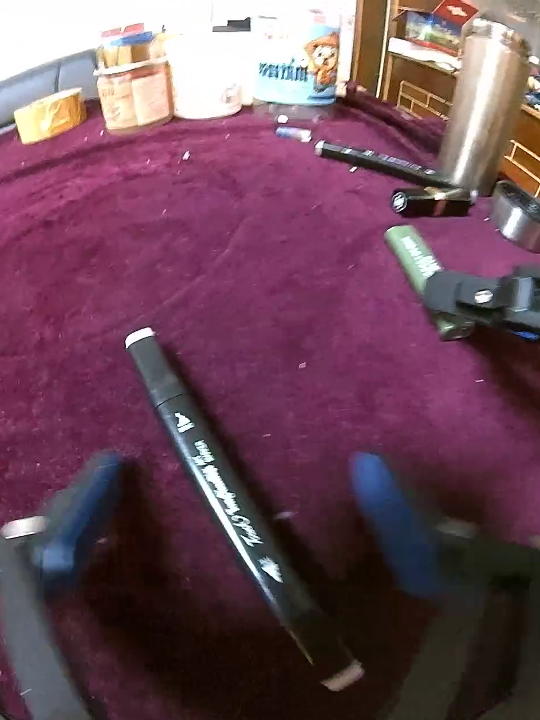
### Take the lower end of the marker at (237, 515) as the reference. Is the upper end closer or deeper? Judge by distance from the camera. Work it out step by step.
Ends: upper (136, 330); lower (353, 684)
Axis, lower to upper (right, down, forward): (-0.54, -0.67, 0.51)
Result: Deeper

